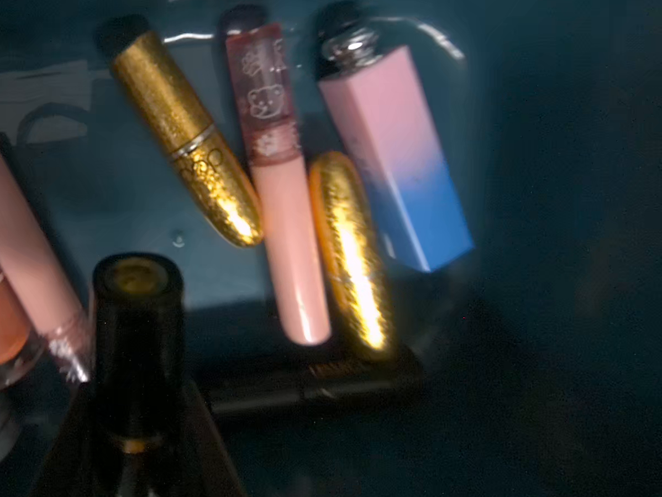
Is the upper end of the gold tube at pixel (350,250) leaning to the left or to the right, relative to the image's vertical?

left

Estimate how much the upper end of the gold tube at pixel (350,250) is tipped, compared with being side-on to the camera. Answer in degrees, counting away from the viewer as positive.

-29

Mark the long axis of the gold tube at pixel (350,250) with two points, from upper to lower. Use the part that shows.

(329,152) and (373,360)

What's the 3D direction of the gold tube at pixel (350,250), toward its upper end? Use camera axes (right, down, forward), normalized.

[-0.16, -0.87, -0.46]

